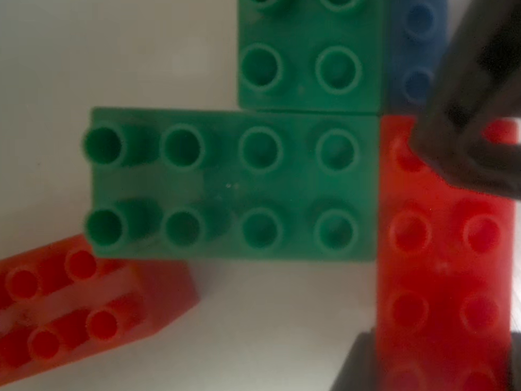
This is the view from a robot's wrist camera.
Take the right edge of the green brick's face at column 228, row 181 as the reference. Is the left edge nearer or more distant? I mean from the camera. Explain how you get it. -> Normal (right, down, forward): (-0.46, 0.11, -0.88)
Result: More distant.
